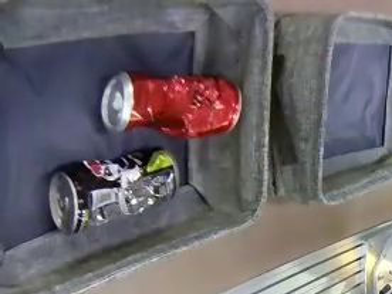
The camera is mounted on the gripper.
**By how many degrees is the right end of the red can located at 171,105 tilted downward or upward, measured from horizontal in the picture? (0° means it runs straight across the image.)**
Downward by 3°.

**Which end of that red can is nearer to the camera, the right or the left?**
The left end.

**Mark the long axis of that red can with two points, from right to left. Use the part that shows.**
241,110 and 101,103

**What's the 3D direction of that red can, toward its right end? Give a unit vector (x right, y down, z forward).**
x=0.83, y=0.04, z=0.55

